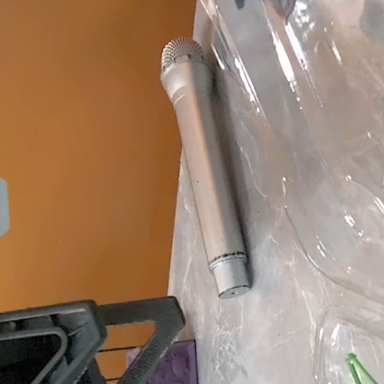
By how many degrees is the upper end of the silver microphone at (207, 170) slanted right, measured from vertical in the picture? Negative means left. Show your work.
Ends: upper (179, 38); lower (234, 296)
Result: -12
